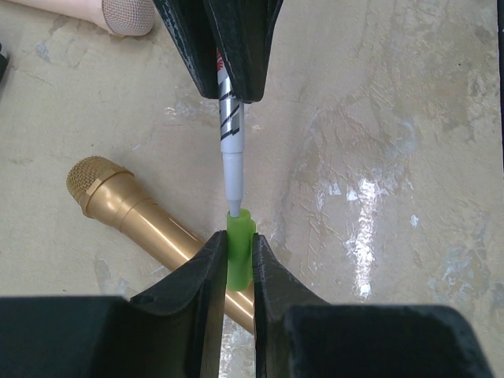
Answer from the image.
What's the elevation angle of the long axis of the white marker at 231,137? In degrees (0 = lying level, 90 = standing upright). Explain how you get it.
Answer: Ends: lower 237,216; upper 224,51
Axis, upper to lower (right, down, forward): x=0.06, y=0.94, z=0.32
Up: x=-0.10, y=-0.23, z=-0.97
Result: 32°
